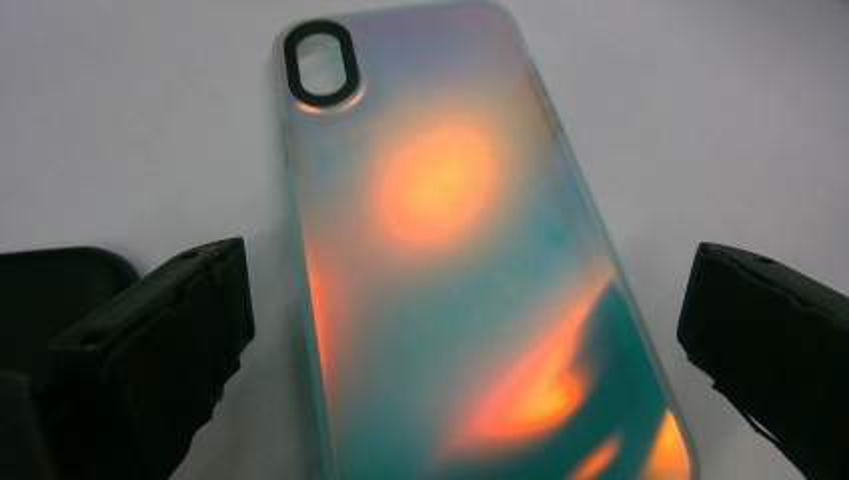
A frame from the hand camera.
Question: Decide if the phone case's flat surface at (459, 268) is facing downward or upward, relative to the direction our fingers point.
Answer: up

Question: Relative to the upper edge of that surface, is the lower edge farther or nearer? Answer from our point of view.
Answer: nearer

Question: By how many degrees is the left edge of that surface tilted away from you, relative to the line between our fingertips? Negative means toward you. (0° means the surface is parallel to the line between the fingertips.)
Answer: -2

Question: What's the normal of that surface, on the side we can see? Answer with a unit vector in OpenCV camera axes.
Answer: (0.04, -0.40, -0.92)

